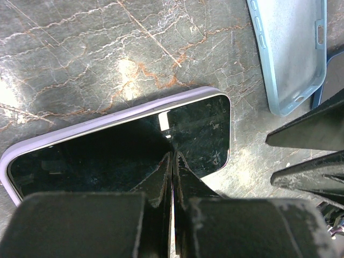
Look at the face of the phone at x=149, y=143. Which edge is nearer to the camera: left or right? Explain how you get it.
Normal (right, down, forward): [0.44, 0.39, -0.81]
Result: Left.

